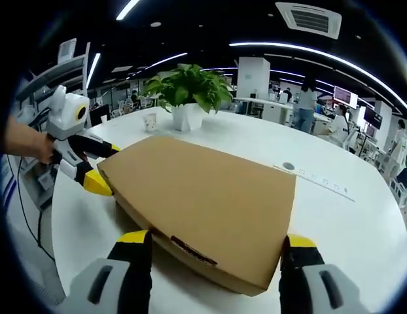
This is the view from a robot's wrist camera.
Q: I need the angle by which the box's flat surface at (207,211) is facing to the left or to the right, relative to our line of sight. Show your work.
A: Normal (right, down, forward): [-0.03, -0.88, -0.47]
Result: Left by 2°.
